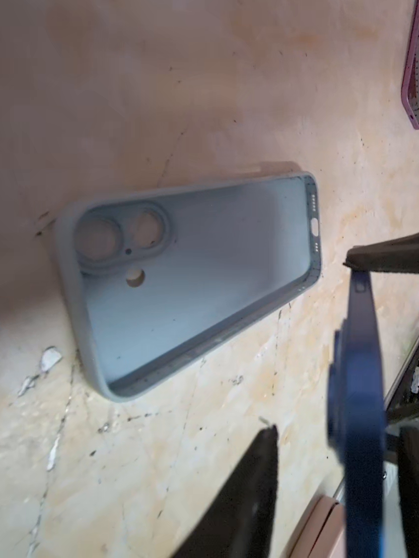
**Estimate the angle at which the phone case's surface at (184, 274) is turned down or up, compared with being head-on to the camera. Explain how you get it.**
Normal (right, down, forward): (0.64, 0.12, -0.76)
Result: 8° down

